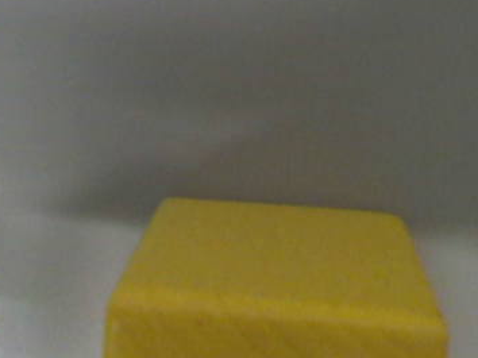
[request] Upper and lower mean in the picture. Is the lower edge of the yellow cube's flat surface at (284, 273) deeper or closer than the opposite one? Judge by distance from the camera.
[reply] Closer
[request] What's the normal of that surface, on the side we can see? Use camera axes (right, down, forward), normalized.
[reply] [0.06, -0.93, -0.35]
